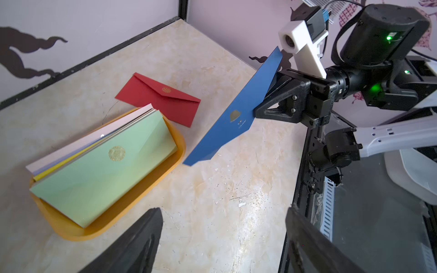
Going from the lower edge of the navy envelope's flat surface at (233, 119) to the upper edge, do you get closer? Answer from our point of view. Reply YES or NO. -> YES
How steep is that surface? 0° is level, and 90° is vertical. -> 55°
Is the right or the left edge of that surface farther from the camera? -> right
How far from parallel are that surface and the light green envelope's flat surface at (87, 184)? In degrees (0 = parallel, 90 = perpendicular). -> 36°
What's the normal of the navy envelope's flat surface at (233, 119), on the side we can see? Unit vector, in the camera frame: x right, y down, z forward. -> [0.26, 0.47, -0.84]
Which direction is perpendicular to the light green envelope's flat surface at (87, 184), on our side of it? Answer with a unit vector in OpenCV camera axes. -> [0.77, 0.19, -0.61]
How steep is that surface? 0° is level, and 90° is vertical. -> 50°
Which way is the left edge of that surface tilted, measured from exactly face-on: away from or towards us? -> towards
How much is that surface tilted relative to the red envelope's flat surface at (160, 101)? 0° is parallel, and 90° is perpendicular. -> 49°
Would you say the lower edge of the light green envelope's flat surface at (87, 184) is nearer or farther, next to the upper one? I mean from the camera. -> farther
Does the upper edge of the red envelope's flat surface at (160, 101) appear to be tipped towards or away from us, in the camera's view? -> away
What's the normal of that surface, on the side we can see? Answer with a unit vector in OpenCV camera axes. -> [0.29, -0.45, -0.85]
